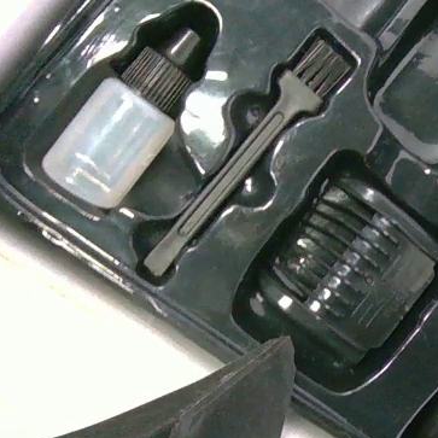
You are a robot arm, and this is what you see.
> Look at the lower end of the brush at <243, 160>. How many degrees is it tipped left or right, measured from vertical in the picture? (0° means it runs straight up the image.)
left by 40°
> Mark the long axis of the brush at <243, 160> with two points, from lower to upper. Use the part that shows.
<151, 272> and <335, 51>
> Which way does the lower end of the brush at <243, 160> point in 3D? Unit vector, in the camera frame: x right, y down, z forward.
(-0.62, 0.78, 0.11)
